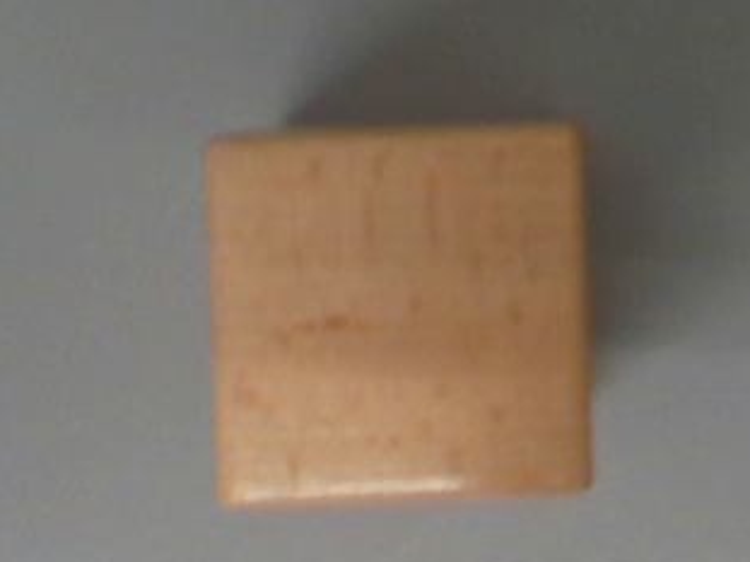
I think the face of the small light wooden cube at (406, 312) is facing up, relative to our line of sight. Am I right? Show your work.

Normal (right, down, forward): (-0.12, 0.14, -0.98)
Result: no

